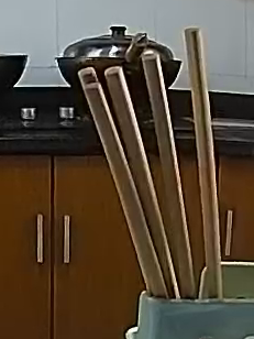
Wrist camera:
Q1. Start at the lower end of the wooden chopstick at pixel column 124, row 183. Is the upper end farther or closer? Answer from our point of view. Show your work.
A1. Ends: upper column 85, row 68; lower column 159, row 299
Axis, lower to upper (right, down, forward): [-0.26, -0.85, -0.46]
Result: closer

